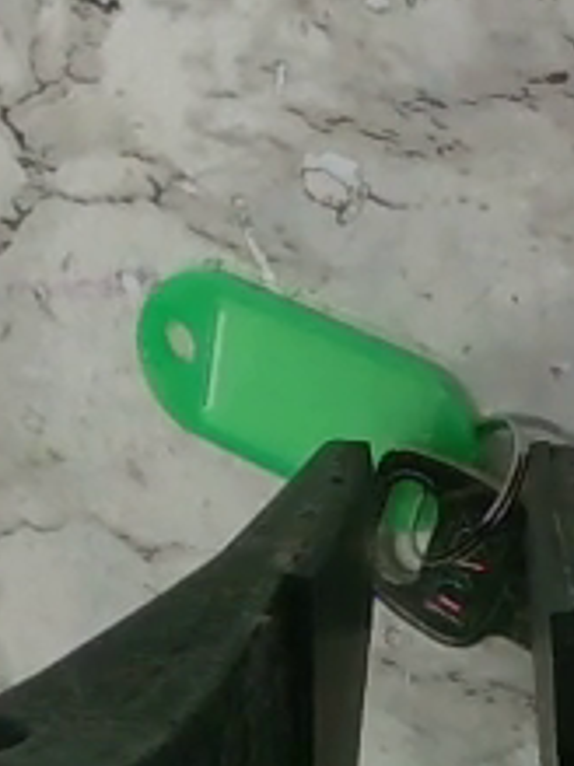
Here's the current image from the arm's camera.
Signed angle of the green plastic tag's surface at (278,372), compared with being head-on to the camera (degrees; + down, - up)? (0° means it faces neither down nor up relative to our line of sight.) 13
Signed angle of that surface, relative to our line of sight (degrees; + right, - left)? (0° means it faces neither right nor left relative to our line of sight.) -39
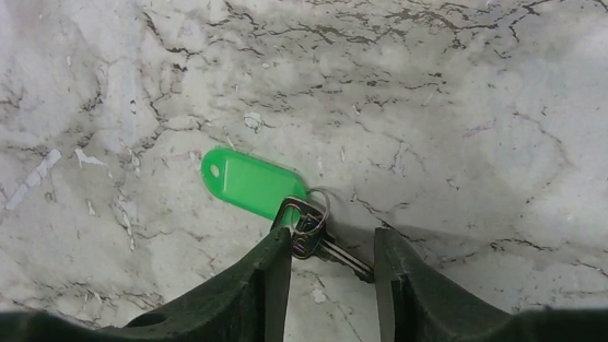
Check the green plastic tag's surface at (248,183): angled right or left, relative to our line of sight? Left.
